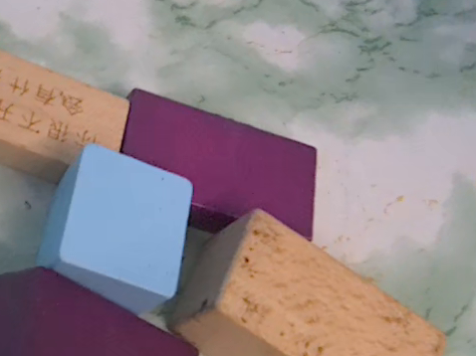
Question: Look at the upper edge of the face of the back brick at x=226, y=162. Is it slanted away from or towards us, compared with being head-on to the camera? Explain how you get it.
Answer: Normal (right, down, forward): x=0.49, y=-0.34, z=-0.80
Result: away

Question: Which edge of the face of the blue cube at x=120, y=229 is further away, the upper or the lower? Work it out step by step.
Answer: Normal (right, down, forward): x=0.49, y=-0.35, z=-0.80
Result: upper

